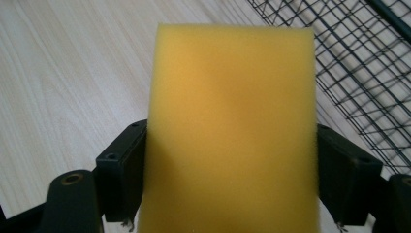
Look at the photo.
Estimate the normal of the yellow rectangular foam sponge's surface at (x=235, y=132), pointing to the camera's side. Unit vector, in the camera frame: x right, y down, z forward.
x=-0.02, y=-0.11, z=-0.99
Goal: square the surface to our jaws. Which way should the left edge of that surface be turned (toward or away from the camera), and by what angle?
Turn it 1° toward the camera.
